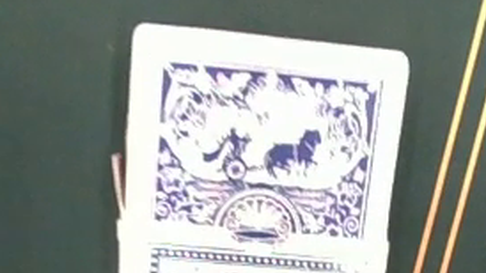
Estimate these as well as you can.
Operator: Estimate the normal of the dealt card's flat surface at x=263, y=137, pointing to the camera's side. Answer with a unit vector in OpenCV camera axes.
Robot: [0.07, 0.02, -1.00]
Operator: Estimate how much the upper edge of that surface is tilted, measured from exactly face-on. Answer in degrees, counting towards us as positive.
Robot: 1
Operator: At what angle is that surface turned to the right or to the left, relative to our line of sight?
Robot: 5° right
